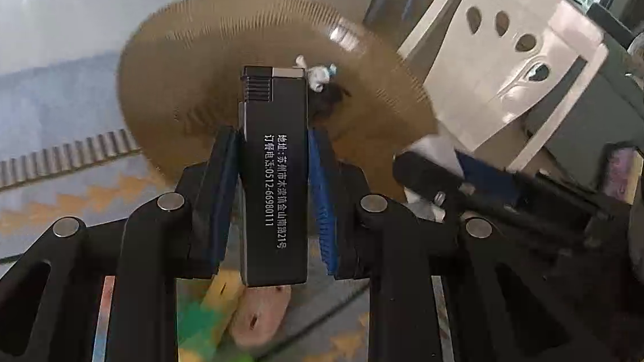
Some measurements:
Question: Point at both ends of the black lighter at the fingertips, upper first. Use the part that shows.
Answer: (274, 65) and (275, 289)

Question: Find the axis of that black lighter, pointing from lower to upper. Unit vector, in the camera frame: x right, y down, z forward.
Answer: [-0.01, -0.98, -0.18]

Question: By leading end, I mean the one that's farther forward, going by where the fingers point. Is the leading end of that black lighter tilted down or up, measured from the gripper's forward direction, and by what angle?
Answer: Up by 63 degrees

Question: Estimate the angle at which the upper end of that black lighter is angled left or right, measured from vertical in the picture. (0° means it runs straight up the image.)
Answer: 0 degrees

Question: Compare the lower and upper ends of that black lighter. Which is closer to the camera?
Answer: Upper

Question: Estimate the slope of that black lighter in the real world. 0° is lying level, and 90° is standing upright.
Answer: 40 degrees

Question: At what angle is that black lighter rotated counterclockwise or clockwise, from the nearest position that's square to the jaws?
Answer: Counterclockwise by 1 degree

